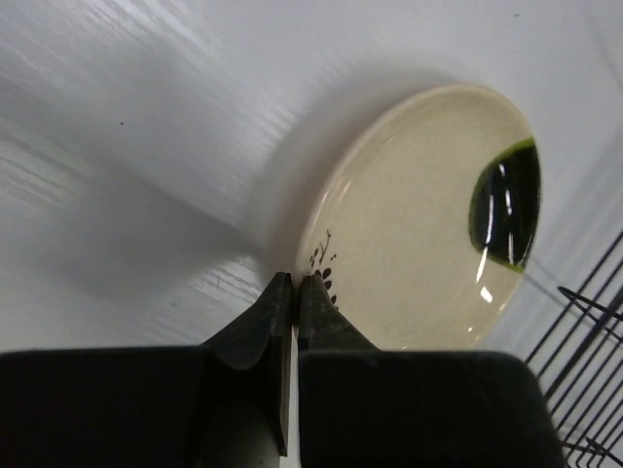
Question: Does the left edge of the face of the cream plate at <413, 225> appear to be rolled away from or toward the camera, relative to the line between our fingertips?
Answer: Toward

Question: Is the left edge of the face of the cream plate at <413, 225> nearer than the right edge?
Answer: Yep

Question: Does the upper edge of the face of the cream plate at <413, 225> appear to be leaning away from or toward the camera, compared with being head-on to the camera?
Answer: Toward

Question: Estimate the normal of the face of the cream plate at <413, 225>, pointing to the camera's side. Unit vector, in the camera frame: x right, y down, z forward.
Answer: (0.39, 0.34, -0.85)

